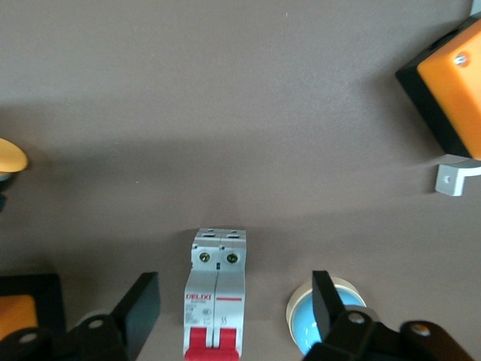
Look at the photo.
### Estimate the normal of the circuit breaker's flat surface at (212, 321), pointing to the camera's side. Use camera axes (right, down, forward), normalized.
(-0.01, 0.09, -1.00)

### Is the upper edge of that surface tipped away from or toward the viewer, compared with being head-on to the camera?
toward

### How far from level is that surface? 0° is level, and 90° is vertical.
6°

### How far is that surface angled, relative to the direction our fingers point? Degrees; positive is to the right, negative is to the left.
2

